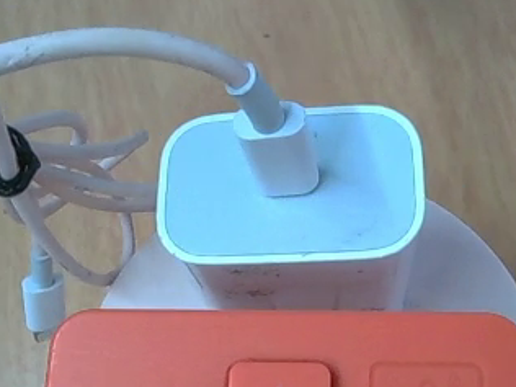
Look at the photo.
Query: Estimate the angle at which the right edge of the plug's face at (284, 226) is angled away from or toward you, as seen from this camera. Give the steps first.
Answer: Normal (right, down, forward): (-0.12, -0.49, -0.87)
Result: Toward by 5 degrees
